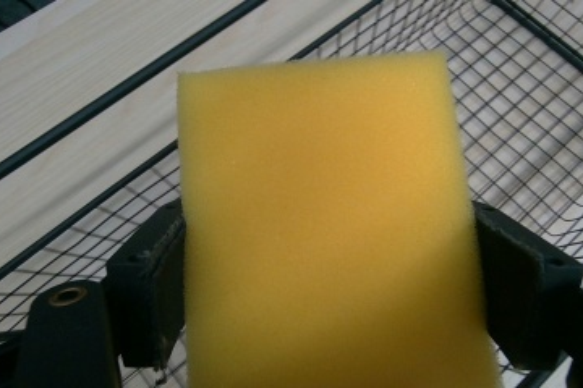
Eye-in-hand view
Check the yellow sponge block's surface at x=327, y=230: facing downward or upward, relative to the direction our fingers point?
Up
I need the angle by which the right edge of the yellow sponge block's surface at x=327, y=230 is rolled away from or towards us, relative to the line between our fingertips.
0°
